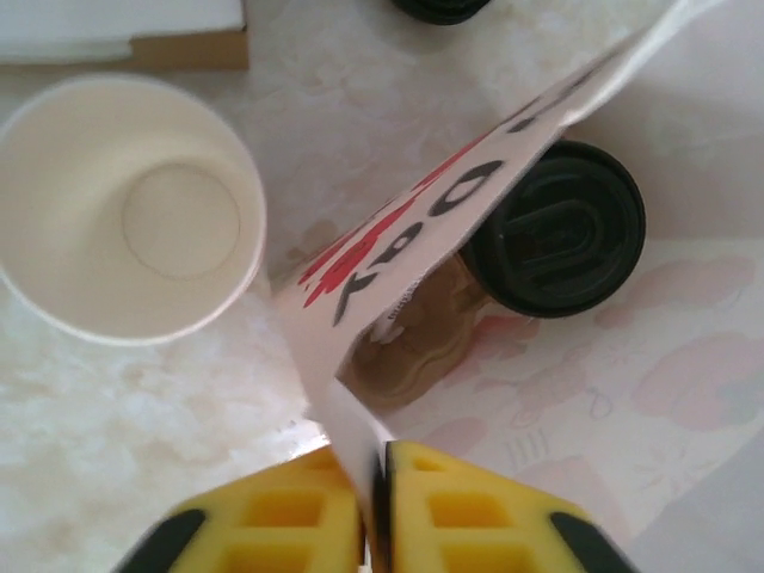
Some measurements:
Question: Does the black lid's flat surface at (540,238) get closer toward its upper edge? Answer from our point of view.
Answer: Yes

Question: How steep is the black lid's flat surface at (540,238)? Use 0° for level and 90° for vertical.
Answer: 22 deg

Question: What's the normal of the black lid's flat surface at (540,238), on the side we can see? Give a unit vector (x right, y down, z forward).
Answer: [-0.10, 0.24, -0.97]

